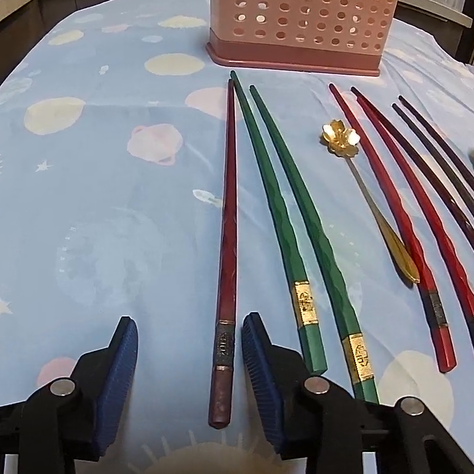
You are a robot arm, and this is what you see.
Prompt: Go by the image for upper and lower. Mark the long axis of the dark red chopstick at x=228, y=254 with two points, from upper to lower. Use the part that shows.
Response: x=230, y=79 and x=218, y=429

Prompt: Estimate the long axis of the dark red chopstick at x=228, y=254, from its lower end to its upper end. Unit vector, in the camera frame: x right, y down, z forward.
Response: (0.01, -0.80, 0.61)

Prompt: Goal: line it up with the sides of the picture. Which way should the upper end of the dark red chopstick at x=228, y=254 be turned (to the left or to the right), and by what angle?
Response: turn it left by 2°

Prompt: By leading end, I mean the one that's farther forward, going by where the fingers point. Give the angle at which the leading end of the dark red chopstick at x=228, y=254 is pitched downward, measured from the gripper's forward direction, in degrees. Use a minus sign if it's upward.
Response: -38

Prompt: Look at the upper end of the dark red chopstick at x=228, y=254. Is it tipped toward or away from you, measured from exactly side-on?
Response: away

